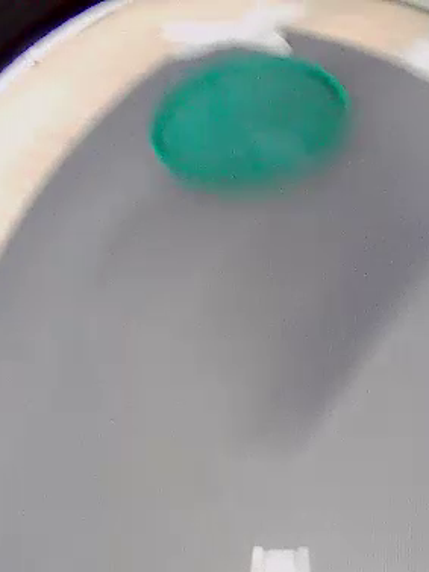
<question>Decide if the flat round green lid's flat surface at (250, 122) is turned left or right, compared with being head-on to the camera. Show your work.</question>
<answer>Normal (right, down, forward): (-0.21, -0.25, -0.94)
Result: left</answer>
